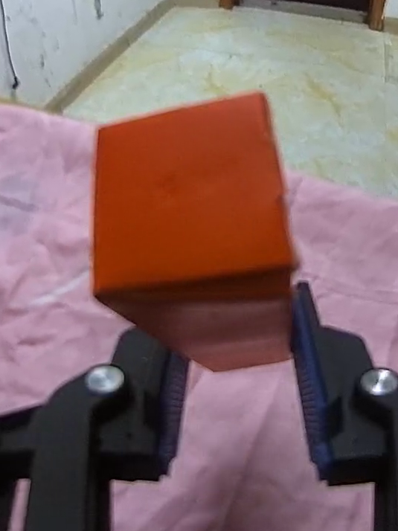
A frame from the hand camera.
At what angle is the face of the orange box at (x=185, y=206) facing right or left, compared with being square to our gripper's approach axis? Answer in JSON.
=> {"direction": "left", "degrees": 8}
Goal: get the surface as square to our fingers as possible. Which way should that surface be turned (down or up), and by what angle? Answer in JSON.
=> {"turn": "down", "degrees": 37}
